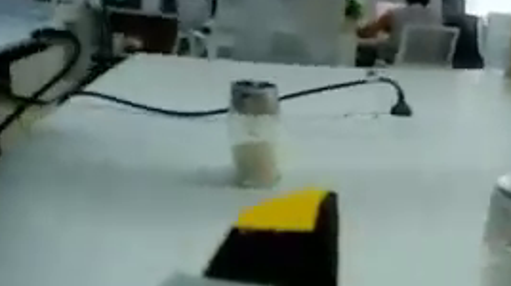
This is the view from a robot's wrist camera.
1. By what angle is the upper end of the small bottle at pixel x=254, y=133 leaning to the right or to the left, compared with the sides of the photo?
to the left by 1°
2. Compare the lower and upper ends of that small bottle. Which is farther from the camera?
the lower end
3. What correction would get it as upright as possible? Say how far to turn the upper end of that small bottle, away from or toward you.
turn it away from me by 2°
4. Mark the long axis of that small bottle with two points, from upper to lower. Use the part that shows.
x=254, y=81 and x=256, y=186
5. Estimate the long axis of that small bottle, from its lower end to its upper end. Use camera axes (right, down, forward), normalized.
[0.01, -0.93, -0.36]
